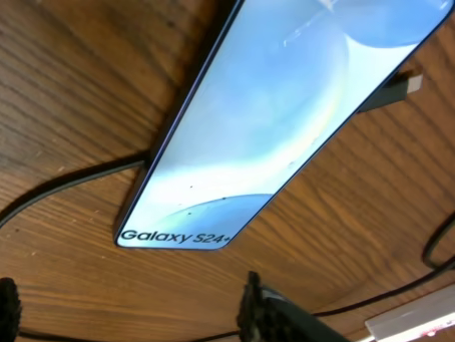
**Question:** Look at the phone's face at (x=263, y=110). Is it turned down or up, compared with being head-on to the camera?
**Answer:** down

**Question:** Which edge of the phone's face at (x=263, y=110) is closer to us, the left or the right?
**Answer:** the left edge

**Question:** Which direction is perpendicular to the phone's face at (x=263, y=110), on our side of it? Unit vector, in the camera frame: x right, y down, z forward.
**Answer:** (0.33, 0.72, -0.61)

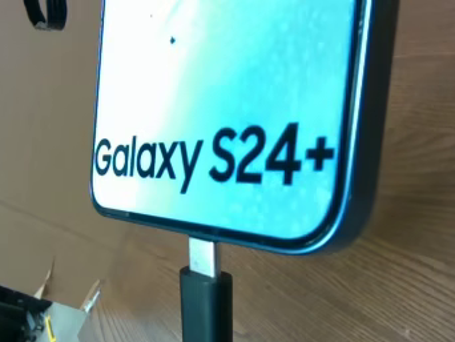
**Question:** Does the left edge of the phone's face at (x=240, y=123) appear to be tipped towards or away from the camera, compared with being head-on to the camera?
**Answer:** away from the camera

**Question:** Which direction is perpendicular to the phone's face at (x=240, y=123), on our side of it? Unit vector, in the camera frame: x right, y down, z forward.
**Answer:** (-0.70, -0.15, -0.69)

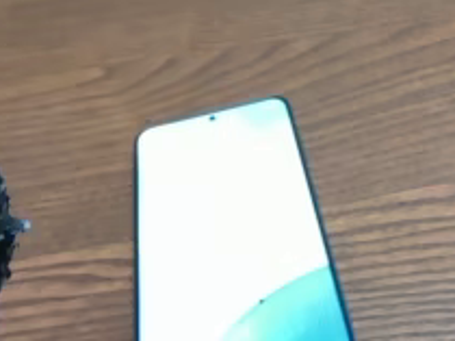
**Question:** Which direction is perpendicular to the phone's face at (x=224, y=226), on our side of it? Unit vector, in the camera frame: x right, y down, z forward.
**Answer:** (-0.19, -0.68, -0.71)

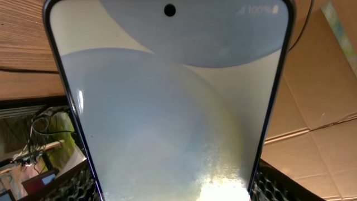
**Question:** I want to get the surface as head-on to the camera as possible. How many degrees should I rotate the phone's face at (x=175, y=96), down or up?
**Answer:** turn it up by 23°

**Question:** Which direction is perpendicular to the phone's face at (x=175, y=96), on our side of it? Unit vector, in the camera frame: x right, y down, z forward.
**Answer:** (0.02, 0.41, -0.91)

